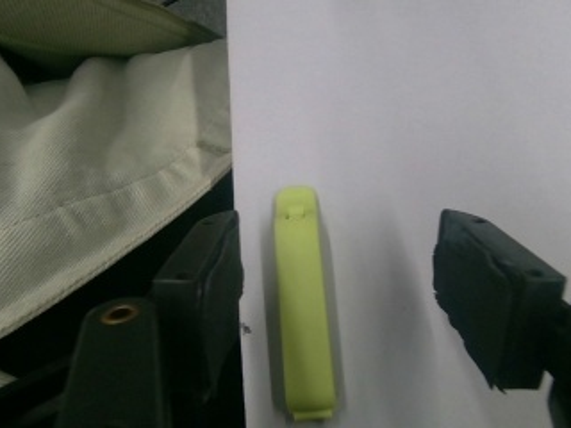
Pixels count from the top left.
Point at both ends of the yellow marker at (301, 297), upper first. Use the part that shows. (292, 187) and (312, 419)
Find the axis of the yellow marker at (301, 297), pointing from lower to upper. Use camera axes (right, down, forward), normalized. [-0.07, -0.95, 0.31]
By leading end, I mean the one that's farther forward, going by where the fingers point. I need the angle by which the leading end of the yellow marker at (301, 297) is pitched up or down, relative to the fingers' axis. Up by 54 deg
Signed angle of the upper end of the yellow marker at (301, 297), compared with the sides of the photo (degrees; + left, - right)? 5
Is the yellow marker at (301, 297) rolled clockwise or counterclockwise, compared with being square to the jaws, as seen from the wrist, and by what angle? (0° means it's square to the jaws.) Counterclockwise by 6 deg
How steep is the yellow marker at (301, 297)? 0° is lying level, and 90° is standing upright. 1 deg
